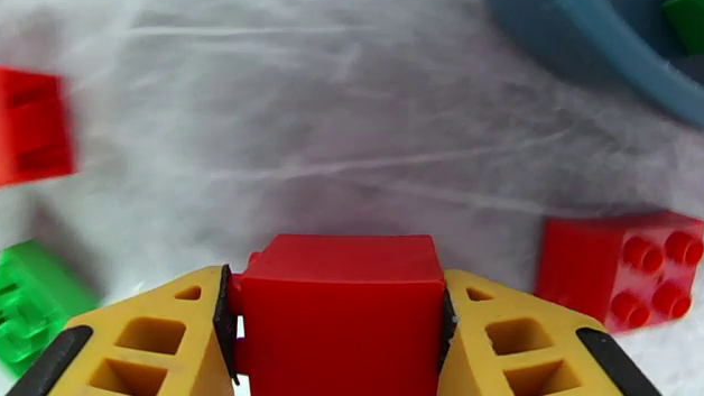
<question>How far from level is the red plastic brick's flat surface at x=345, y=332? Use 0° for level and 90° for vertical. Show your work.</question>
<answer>Normal (right, down, forward): (-0.06, 0.24, -0.97)
Up: (-0.04, 0.18, -0.98)
Result: 4 degrees.</answer>
